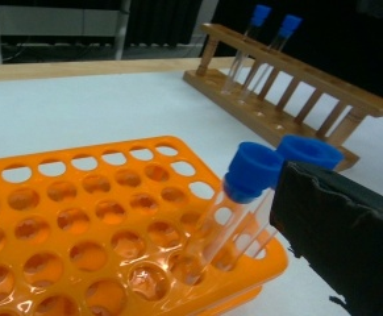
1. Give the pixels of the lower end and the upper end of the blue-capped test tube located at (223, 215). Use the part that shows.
(181, 282) and (266, 147)
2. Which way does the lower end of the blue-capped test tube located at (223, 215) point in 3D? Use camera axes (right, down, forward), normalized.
(-0.28, 0.73, 0.63)
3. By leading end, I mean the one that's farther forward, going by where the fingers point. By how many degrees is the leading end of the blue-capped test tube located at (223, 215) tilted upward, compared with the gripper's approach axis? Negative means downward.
-64
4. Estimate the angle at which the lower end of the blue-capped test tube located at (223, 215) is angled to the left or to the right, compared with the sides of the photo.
32 degrees left
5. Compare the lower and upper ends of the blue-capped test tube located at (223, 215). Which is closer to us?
Upper
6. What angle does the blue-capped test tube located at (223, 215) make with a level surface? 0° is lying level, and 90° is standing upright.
85 degrees
